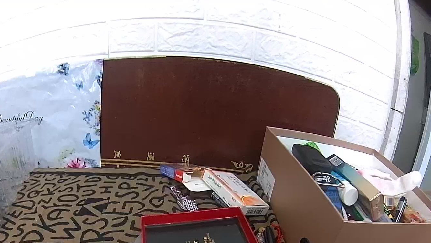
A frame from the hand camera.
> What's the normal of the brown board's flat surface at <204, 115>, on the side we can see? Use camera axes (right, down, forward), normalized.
[0.04, 0.21, -0.98]
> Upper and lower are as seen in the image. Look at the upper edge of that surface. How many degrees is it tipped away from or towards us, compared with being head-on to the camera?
11° towards us
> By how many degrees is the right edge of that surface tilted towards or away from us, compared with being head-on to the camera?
0°
